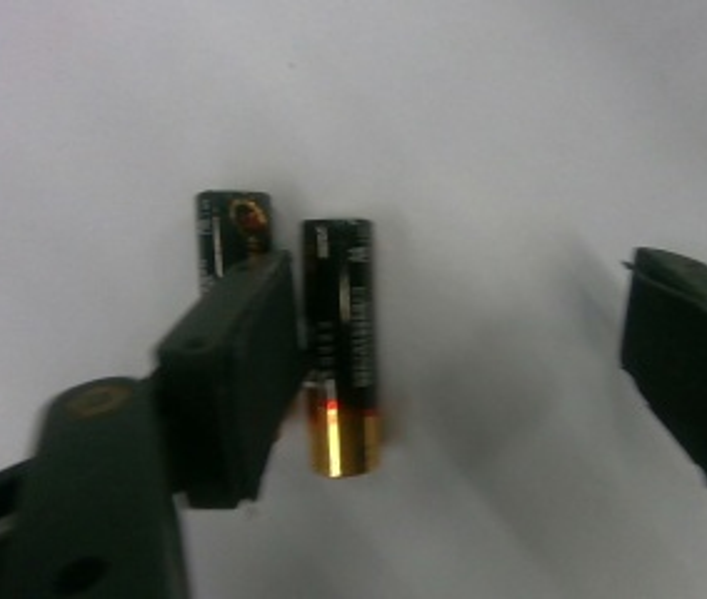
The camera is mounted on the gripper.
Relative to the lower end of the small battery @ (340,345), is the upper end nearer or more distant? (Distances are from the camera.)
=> Nearer
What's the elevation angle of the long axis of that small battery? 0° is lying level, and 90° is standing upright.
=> 0 degrees
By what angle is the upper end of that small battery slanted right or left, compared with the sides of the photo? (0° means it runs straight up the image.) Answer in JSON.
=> {"direction": "left", "degrees": 3}
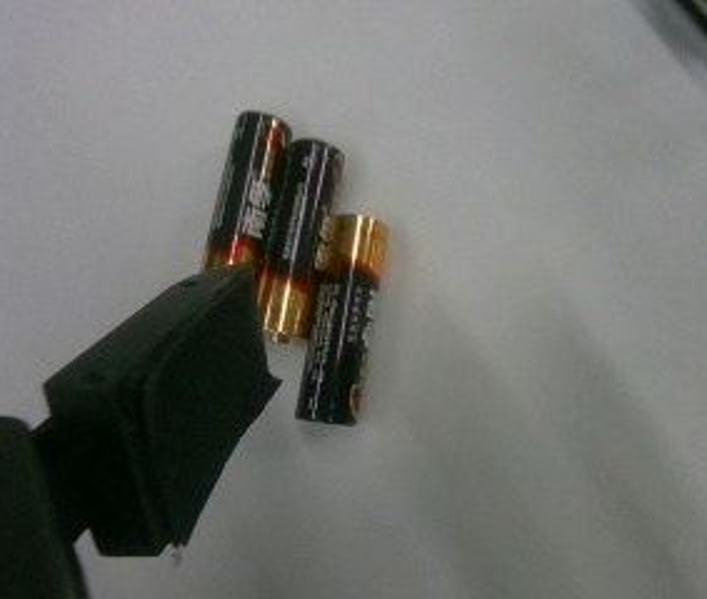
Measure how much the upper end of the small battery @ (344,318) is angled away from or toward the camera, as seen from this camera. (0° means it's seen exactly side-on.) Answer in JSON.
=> {"direction": "away", "degrees": 7}
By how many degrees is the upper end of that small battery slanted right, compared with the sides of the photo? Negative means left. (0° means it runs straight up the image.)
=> 12
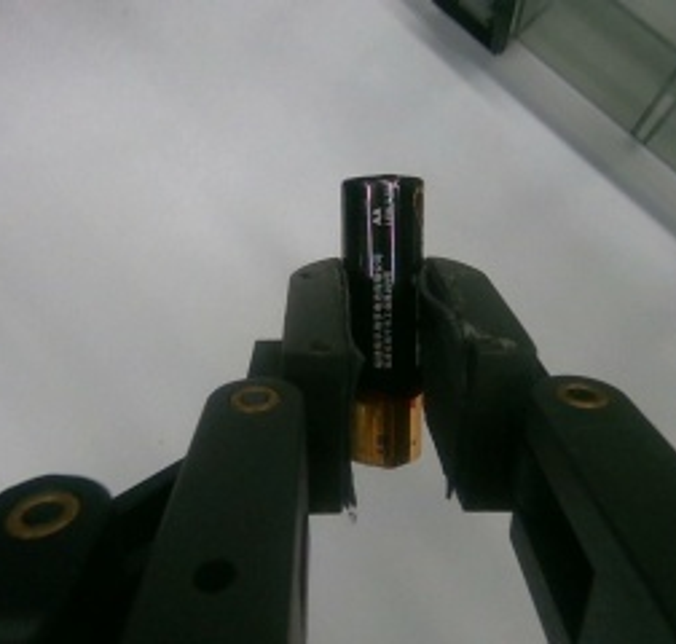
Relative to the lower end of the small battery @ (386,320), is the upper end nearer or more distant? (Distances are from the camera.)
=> Nearer
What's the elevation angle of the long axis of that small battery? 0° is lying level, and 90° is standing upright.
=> 22 degrees
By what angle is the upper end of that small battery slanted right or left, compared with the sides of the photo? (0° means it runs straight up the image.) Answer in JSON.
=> {"direction": "left", "degrees": 3}
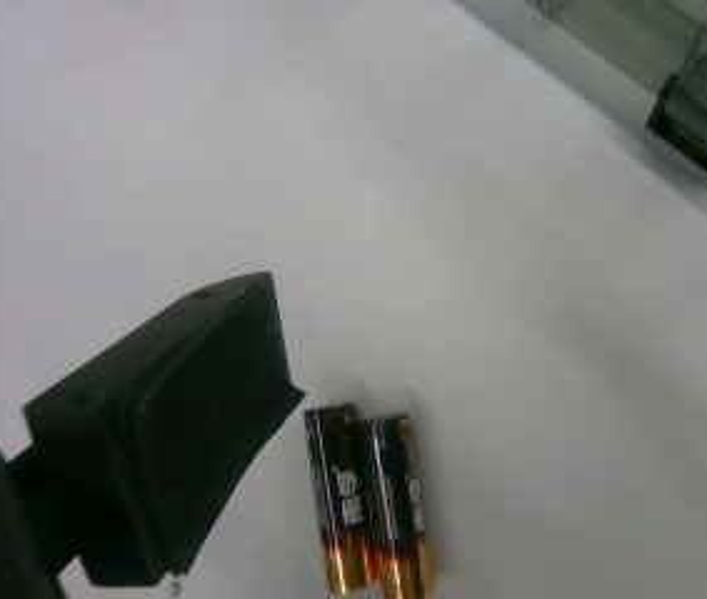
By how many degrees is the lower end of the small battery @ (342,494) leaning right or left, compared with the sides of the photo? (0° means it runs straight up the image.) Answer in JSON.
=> {"direction": "right", "degrees": 7}
